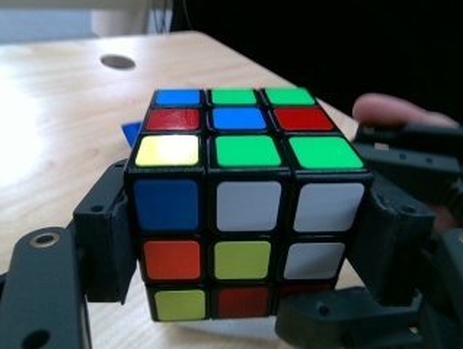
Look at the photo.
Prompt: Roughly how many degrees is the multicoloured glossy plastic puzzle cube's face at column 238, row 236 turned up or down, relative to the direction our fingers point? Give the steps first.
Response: Normal (right, down, forward): [0.08, 0.48, -0.87]
Fingers: [-0.08, -0.30, 0.95]
Result: 11° down

